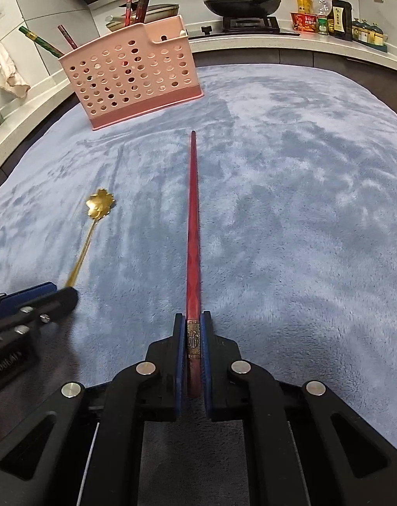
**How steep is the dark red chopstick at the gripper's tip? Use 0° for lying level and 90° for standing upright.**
2°.

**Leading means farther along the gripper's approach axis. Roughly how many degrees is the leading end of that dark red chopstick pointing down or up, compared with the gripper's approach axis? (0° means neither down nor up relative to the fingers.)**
42° up.

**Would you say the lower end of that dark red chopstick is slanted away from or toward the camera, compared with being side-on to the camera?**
Toward.

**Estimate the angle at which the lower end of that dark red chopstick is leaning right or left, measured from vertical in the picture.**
0°.

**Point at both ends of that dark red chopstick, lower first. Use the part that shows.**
x=193, y=397 and x=193, y=130

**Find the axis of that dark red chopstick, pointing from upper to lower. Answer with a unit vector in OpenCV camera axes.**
[0.01, 0.81, -0.58]

